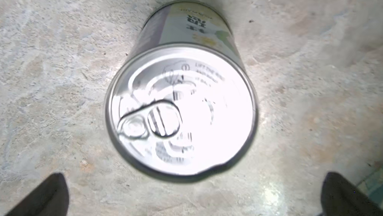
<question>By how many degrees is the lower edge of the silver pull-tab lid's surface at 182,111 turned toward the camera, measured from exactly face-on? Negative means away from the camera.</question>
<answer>-32</answer>
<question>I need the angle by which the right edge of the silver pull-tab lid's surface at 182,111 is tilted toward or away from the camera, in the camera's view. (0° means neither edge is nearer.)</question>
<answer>Toward the camera by 3 degrees.</answer>
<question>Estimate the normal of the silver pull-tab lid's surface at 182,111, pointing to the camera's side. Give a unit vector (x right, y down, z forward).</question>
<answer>(-0.01, 0.52, -0.85)</answer>
